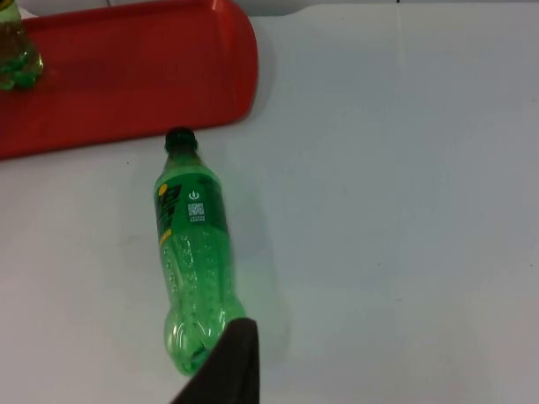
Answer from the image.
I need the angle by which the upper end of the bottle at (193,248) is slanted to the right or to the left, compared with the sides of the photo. left by 6 degrees
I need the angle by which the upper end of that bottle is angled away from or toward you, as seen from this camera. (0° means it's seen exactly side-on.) away by 35 degrees
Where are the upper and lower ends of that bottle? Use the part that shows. (180,128) and (207,372)
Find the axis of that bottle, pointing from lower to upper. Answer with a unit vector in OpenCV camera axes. x=-0.17, y=-0.79, z=0.59
